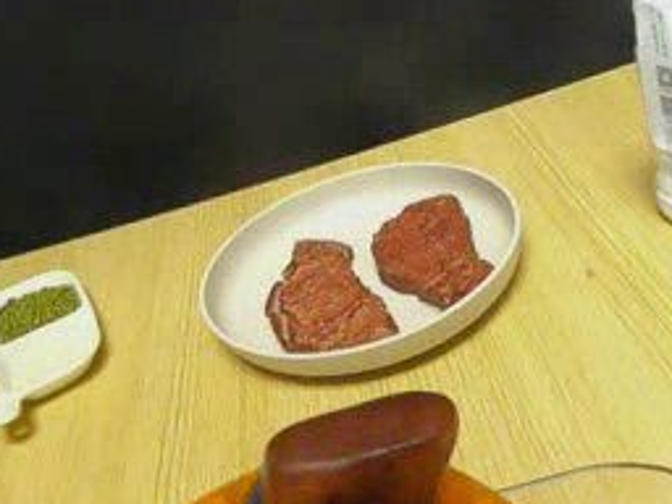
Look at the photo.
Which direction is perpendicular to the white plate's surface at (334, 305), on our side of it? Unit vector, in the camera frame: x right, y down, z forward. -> [-0.31, -0.78, -0.54]
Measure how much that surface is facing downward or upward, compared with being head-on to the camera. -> 52 deg up
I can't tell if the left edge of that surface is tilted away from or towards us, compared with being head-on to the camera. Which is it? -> away
